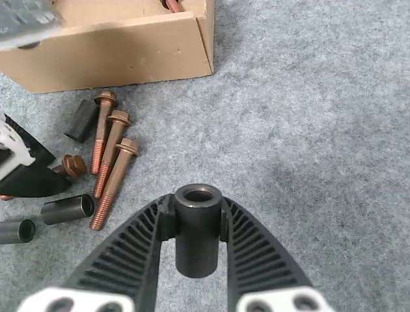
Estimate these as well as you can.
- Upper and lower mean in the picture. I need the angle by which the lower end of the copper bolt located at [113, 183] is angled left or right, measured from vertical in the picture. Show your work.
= Ends: lower [94, 230]; upper [131, 139]
Result: 22° left
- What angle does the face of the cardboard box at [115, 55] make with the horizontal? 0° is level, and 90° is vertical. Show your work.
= Normal (right, down, forward): (-0.02, 0.93, -0.37)
Up: (-0.19, -0.37, -0.91)
Result: 90°
